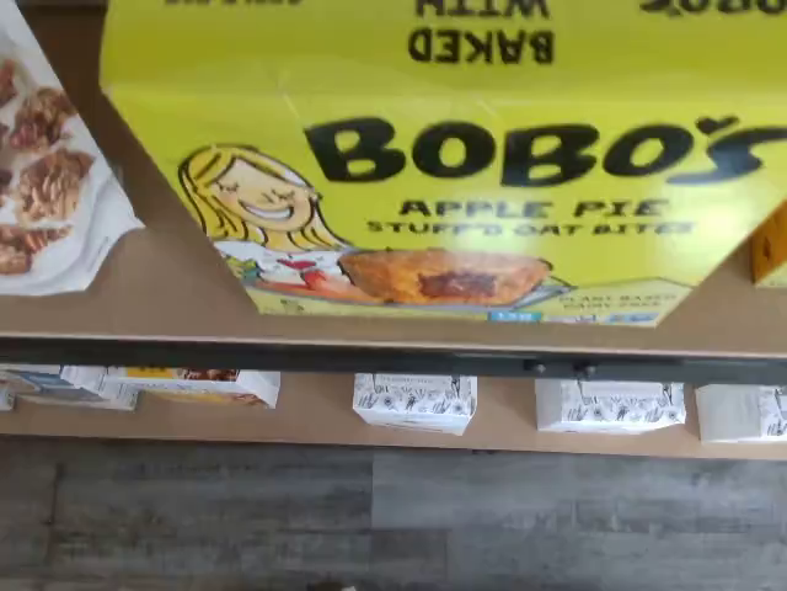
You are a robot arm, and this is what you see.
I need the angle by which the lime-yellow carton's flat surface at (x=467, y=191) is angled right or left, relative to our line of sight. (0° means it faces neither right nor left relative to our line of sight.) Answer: 1 degree left
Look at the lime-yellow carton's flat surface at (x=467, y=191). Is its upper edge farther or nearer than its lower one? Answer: Nearer
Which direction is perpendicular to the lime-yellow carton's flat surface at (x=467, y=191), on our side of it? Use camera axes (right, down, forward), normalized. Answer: (-0.05, 0.94, -0.34)
